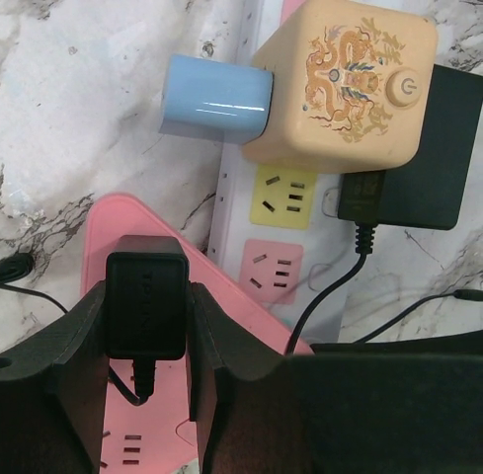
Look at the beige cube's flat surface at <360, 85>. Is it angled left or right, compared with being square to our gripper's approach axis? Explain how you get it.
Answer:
Normal (right, down, forward): [0.29, 0.13, -0.95]
Fingers: [-0.12, -0.76, 0.64]
Result: right
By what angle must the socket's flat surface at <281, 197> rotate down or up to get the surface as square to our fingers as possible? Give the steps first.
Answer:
Normal (right, down, forward): [0.32, 0.16, -0.93]
Fingers: [-0.12, -0.76, 0.64]
Result: turn it down by 40 degrees
